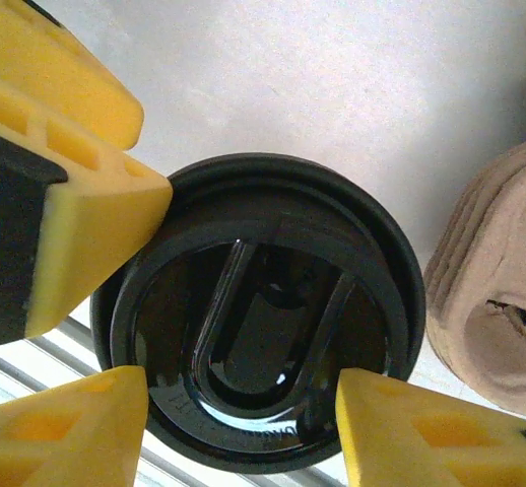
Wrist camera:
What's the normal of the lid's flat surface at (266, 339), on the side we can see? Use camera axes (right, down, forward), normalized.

[-0.02, 0.34, -0.94]

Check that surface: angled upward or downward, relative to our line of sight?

Down

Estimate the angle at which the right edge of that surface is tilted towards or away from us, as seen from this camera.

1° towards

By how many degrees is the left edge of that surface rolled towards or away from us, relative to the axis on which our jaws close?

4° away

